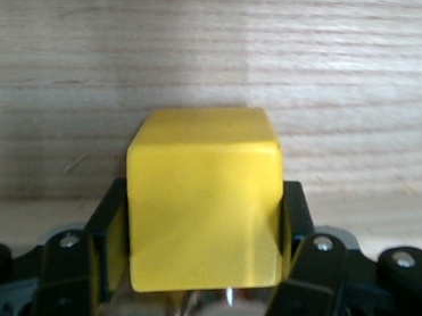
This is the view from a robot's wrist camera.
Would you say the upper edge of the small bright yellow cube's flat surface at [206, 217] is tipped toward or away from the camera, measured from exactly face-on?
Toward
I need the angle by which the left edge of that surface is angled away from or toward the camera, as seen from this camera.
Away by 2 deg
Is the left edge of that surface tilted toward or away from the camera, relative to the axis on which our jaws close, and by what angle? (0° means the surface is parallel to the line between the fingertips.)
Toward by 1 deg
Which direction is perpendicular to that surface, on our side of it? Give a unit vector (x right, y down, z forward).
x=-0.03, y=0.28, z=-0.96
